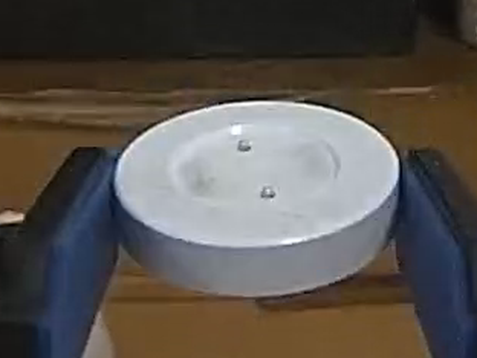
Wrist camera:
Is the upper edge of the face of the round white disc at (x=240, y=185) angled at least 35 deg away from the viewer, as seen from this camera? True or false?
true
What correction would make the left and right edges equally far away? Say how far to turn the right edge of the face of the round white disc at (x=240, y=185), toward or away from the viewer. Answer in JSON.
{"turn": "none", "degrees": 0}
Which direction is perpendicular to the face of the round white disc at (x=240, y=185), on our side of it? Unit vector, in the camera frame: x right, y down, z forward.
(0.00, -0.79, -0.61)
